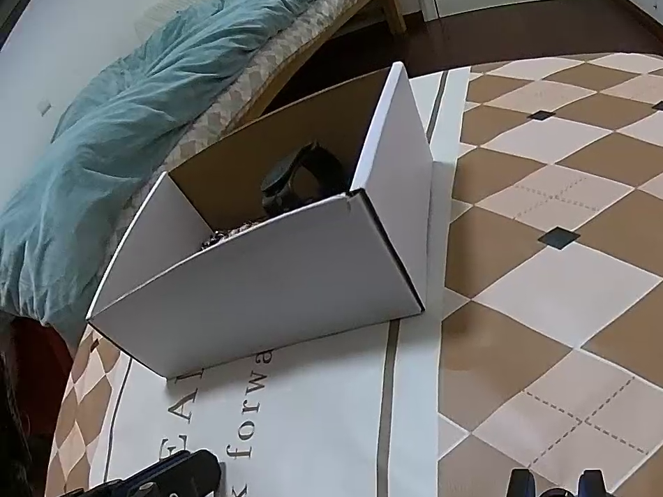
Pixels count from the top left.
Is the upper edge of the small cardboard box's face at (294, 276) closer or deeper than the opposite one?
Closer
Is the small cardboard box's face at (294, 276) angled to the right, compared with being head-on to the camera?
No
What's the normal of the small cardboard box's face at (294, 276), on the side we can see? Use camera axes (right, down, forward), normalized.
(-0.14, 0.72, -0.68)
